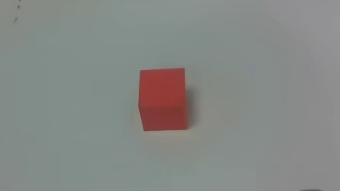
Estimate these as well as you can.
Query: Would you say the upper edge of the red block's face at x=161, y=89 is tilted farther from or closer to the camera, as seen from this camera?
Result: Farther.
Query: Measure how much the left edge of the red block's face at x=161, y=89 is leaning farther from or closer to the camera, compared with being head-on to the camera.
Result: 5° farther.
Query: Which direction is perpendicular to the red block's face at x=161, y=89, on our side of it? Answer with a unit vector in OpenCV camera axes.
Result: x=-0.05, y=-0.61, z=-0.79
